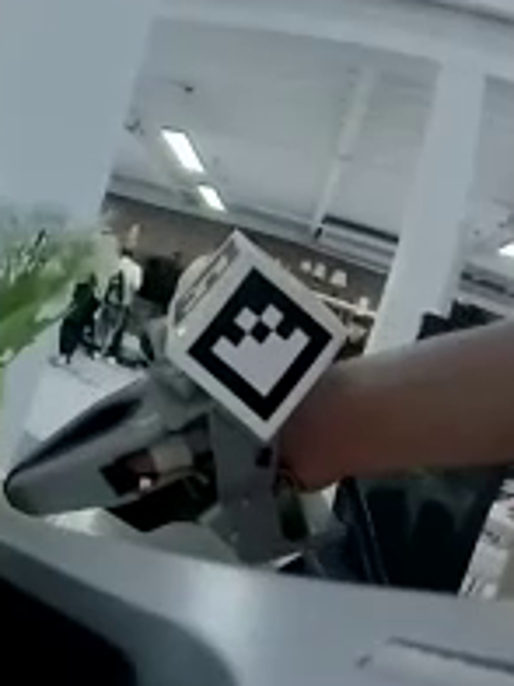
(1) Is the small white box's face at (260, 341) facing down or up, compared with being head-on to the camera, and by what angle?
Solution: Down by 2 degrees.
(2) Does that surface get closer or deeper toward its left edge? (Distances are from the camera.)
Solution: Closer.
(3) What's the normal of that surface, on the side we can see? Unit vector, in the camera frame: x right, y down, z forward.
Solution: [0.31, 0.04, -0.95]
